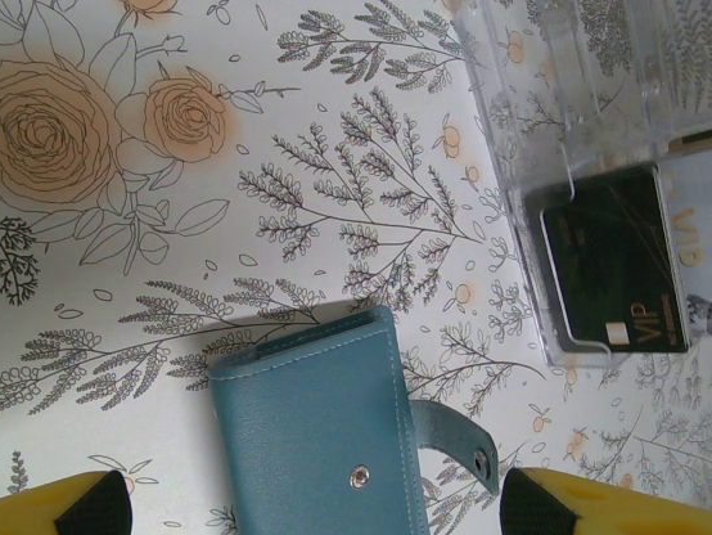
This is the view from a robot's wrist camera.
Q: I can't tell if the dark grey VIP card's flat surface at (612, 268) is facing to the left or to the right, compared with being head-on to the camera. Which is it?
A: To the left.
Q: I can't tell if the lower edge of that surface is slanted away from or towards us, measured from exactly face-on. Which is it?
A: Away from us.
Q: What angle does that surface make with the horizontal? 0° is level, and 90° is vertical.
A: 78 deg.
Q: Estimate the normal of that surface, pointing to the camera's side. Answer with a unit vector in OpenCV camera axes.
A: [-0.57, 0.40, -0.72]
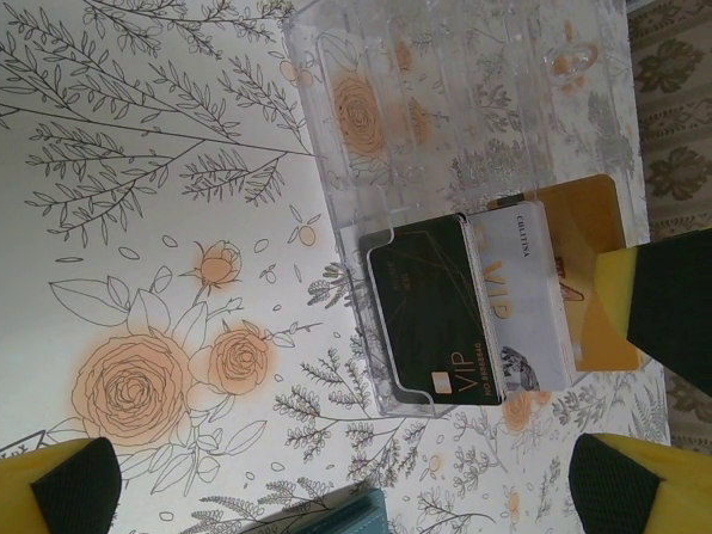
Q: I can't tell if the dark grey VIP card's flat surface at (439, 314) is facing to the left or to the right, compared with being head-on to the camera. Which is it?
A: To the left.
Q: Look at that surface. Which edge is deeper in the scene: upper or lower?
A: The lower edge.
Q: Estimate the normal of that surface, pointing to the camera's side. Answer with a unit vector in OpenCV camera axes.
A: [-0.51, 0.17, -0.84]
